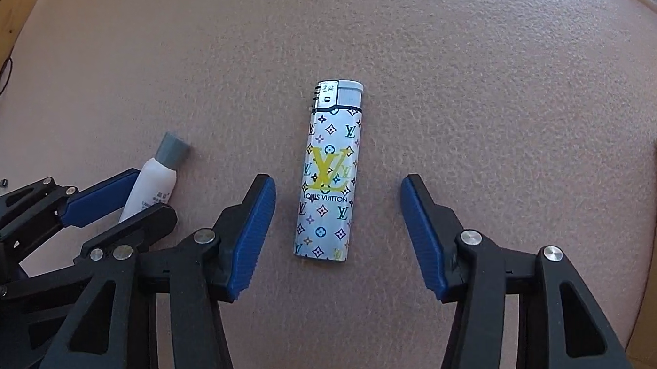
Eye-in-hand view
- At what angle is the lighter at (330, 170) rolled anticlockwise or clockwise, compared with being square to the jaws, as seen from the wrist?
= 7 degrees clockwise
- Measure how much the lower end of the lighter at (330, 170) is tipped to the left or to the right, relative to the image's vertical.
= 6 degrees left
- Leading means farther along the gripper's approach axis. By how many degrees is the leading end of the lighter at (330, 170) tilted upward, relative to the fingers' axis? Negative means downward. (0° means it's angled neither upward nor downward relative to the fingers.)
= 54
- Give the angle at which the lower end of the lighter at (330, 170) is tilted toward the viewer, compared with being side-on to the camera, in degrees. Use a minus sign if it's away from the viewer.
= 9
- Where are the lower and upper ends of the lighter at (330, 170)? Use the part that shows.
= (320, 260) and (340, 79)
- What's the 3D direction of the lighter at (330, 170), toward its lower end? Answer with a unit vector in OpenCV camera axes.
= x=-0.11, y=0.99, z=-0.09
